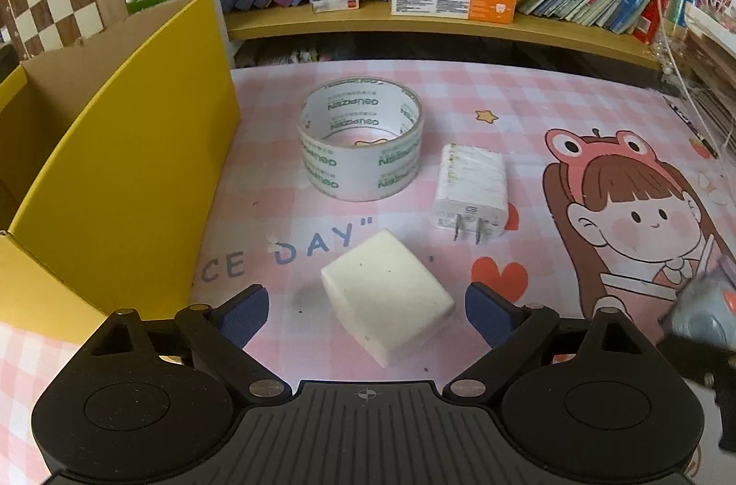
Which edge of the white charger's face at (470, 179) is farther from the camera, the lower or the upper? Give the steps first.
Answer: Normal (right, down, forward): (-0.01, -0.54, -0.84)
Result: The upper edge
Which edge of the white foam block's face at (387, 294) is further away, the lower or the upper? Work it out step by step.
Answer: Normal (right, down, forward): (-0.02, -0.53, -0.85)
Result: The upper edge
